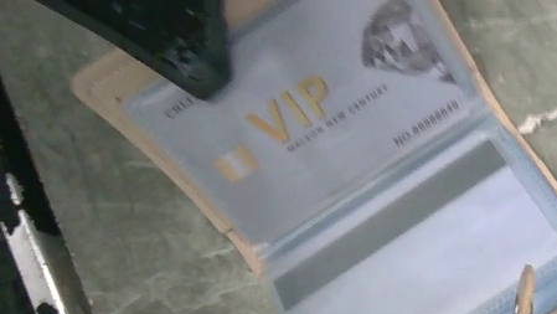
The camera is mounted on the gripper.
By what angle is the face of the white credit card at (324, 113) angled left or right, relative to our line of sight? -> left by 6 degrees
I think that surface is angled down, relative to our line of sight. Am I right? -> yes
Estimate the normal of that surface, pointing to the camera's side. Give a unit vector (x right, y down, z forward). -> x=-0.17, y=0.21, z=-0.96
